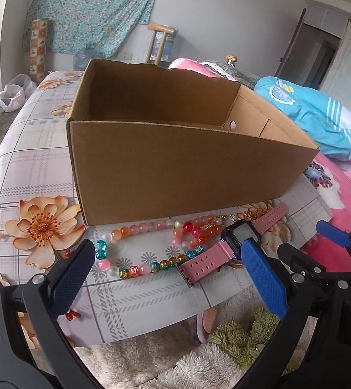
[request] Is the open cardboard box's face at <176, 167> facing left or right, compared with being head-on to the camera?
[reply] Right
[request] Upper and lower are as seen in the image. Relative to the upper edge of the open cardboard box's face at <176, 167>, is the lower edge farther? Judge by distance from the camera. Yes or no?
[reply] Yes
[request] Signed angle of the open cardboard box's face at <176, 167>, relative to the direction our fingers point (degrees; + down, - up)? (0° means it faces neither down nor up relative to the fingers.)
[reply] 40
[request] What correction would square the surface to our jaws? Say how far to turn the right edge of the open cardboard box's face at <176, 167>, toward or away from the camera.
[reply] Turn it toward the camera by 15°
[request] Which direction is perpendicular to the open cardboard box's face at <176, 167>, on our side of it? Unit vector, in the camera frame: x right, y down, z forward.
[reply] (0.28, 0.80, -0.53)
